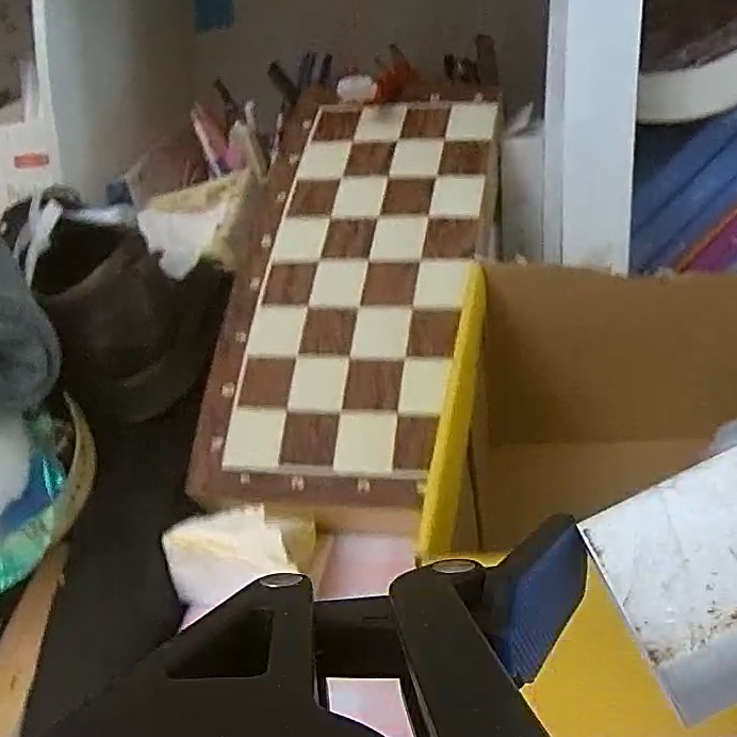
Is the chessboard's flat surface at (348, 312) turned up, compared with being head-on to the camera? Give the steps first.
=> Normal (right, down, forward): x=-0.24, y=-0.48, z=-0.85
Result: Yep
